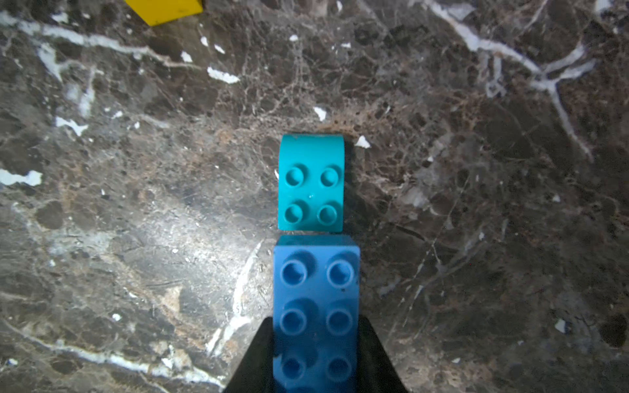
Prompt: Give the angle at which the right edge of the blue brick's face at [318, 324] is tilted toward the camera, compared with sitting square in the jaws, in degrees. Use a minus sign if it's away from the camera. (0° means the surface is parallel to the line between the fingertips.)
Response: -1

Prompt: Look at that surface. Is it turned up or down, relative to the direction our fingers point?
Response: Up.

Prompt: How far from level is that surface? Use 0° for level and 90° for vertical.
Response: 2°.

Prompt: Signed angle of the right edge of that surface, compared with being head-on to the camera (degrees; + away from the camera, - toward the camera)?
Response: 3

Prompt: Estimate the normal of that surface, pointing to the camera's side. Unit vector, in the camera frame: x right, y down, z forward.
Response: x=0.03, y=0.01, z=-1.00

